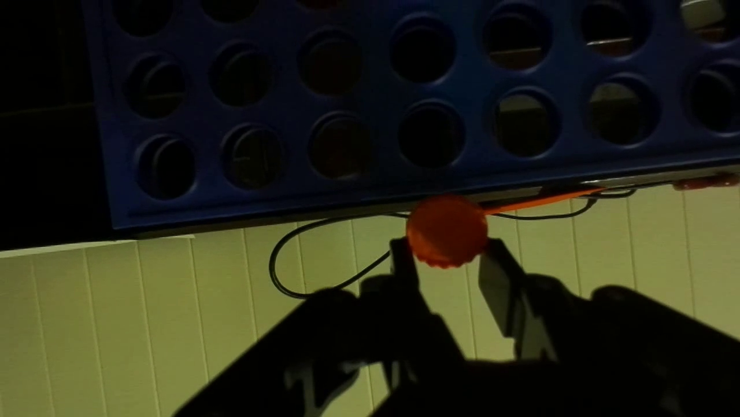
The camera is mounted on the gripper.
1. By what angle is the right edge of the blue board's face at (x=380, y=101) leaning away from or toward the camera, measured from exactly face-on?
toward by 3°
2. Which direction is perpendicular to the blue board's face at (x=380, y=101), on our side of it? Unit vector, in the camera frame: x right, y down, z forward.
x=-0.08, y=0.04, z=-1.00
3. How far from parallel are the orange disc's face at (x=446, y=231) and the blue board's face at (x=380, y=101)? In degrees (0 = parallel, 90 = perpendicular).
3°
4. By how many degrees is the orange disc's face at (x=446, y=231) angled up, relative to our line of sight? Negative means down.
-5
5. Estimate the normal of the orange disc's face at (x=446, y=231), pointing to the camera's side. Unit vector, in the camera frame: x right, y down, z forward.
x=-0.02, y=0.03, z=-1.00
